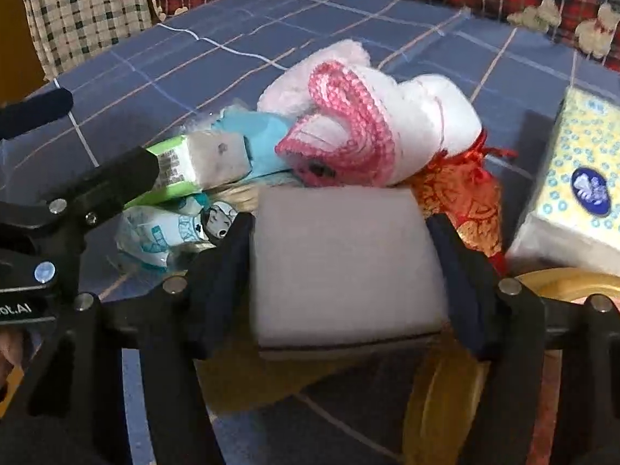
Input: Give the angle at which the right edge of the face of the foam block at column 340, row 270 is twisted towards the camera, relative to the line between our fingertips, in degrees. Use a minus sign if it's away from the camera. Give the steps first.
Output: Normal (right, down, forward): [0.00, -0.58, -0.81]
Line between the fingertips: [1.00, 0.02, -0.09]
Result: -3
